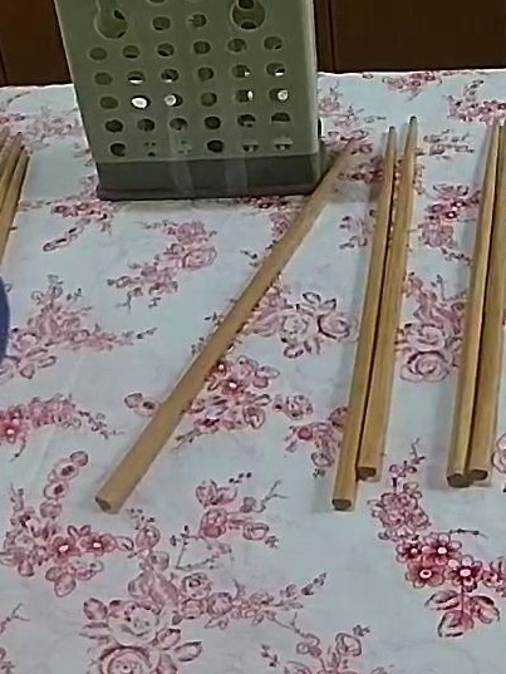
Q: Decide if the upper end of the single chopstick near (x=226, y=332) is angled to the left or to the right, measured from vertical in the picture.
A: to the right
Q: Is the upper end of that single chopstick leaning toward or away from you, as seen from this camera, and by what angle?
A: away from me by 40°
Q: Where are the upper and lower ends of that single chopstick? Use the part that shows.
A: (x=349, y=152) and (x=101, y=508)
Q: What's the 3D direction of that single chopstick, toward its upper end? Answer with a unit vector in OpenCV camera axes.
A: [0.43, -0.67, 0.61]
